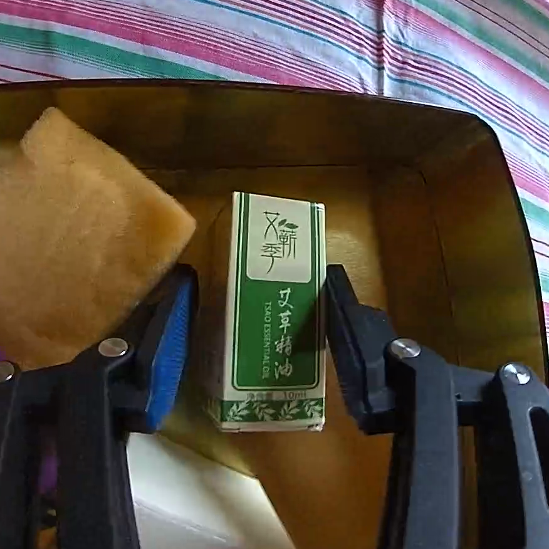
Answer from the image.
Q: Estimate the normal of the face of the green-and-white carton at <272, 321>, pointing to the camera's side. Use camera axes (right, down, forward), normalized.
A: [0.28, -0.10, -0.96]
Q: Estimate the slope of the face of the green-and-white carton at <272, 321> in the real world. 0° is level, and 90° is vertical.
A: 1°
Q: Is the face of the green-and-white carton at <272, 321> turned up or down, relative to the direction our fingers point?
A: Up
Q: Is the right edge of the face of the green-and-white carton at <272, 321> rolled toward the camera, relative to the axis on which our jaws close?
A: No
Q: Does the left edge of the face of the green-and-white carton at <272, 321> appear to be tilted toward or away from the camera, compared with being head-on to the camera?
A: Toward the camera
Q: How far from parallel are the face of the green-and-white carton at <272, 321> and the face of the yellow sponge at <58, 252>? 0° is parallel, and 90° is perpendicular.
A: 11°
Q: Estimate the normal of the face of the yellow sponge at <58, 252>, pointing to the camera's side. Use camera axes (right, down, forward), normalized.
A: [0.33, 0.08, -0.94]
